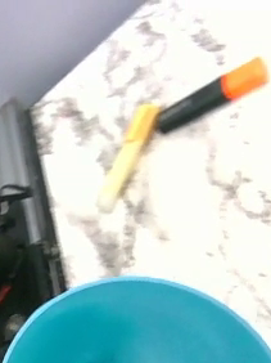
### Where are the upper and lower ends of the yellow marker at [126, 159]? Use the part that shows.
[152, 104] and [102, 210]

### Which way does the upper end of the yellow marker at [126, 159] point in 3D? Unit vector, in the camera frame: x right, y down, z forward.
(0.41, -0.88, 0.22)

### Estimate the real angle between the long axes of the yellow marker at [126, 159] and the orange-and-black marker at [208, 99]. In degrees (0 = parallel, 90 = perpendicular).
56 degrees

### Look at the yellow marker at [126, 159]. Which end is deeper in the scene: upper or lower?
upper

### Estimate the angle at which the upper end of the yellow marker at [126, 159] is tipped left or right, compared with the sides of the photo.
26 degrees right

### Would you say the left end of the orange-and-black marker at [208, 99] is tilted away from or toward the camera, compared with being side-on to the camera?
away

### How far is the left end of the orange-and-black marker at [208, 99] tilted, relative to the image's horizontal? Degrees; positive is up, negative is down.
-27

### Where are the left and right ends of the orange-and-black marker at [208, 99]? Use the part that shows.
[155, 126] and [266, 69]

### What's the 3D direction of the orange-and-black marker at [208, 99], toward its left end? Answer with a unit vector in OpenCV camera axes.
(-0.83, 0.35, 0.44)

